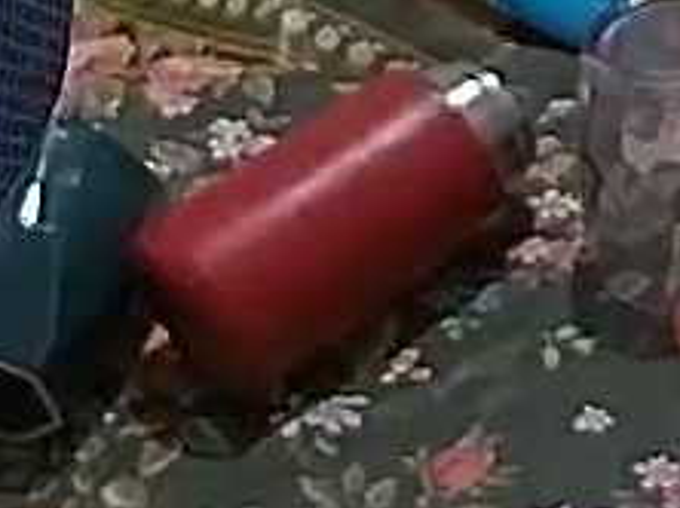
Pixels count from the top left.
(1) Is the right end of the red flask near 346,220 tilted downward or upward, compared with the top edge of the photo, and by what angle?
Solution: 35 deg upward.
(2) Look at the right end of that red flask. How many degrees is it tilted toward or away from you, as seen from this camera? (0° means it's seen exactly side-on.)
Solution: 18 deg away from me.
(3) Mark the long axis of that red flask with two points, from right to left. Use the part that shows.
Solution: 520,93 and 171,342
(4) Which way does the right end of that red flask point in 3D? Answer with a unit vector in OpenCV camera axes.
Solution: (0.77, -0.58, 0.28)
